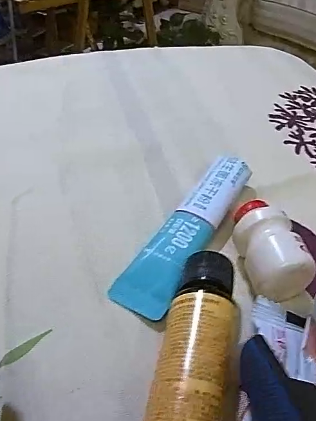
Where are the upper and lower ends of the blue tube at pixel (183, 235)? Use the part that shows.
(239, 158) and (126, 311)
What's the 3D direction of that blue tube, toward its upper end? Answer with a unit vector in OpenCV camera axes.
[0.53, -0.64, 0.55]
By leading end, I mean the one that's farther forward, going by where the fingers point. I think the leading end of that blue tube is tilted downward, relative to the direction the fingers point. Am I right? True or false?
false
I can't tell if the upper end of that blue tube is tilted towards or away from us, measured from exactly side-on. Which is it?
away from us
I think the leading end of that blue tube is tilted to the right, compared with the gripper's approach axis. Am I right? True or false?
true
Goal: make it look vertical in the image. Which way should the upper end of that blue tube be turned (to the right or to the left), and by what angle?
turn it to the left by 37°
